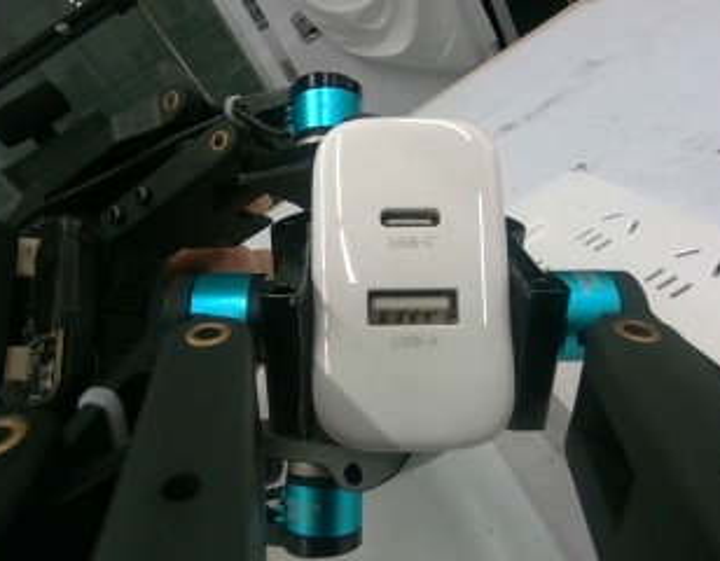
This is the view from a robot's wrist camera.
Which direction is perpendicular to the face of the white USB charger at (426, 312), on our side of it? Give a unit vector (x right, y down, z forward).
x=0.10, y=-0.13, z=-0.99
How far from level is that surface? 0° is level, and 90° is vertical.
60 degrees
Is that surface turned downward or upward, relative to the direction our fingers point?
up
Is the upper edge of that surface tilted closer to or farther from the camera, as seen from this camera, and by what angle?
farther by 4 degrees
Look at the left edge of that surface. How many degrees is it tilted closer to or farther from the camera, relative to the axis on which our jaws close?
closer by 5 degrees
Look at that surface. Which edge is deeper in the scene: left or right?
right
